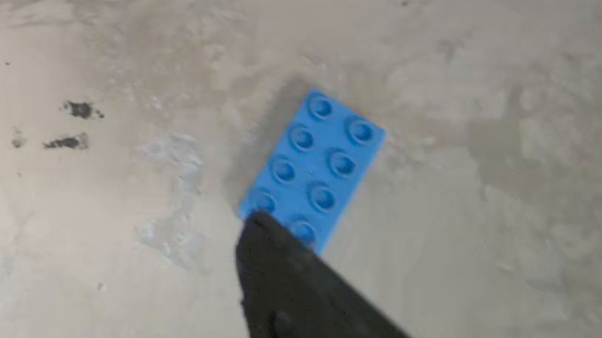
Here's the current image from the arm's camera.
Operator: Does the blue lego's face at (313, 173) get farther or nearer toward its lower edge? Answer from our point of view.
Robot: Nearer
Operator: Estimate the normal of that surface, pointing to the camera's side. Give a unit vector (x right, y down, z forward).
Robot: [0.16, -0.20, -0.97]
